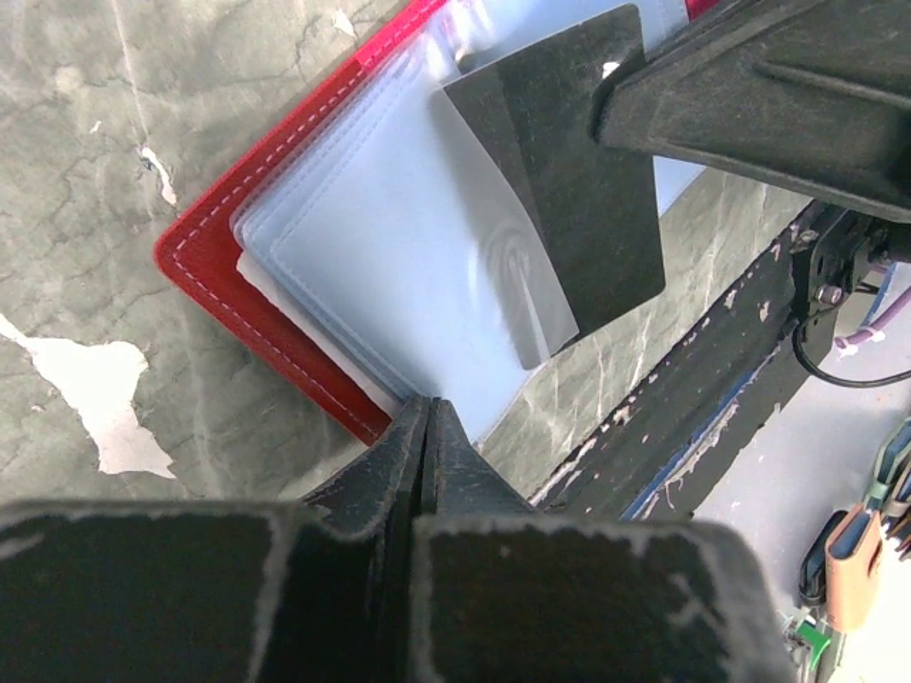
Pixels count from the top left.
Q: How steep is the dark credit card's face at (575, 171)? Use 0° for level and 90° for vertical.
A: 16 degrees.
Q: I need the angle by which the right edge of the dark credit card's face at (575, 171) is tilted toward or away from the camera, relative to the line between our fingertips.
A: Away by 24 degrees.
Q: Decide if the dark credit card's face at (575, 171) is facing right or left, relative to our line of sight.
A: Right.
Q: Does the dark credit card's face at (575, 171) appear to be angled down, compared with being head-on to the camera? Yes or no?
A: Yes.
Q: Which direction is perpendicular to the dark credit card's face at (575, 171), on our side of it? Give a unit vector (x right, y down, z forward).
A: [0.39, 0.47, -0.79]
